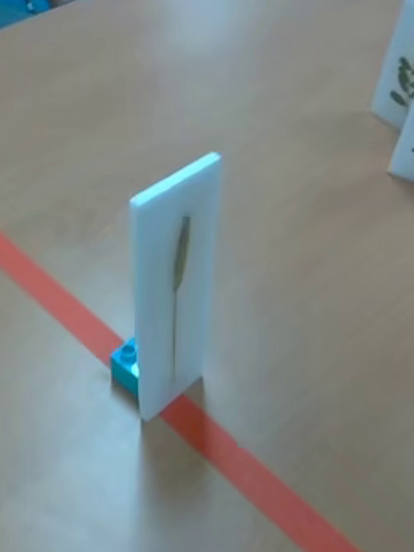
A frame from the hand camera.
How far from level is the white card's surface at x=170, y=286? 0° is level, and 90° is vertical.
85°.
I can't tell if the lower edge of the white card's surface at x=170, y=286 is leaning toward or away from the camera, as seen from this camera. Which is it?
Away.
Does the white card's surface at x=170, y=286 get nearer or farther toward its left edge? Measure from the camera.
Nearer.
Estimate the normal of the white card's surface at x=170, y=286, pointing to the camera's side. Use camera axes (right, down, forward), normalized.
(0.75, 0.46, -0.46)
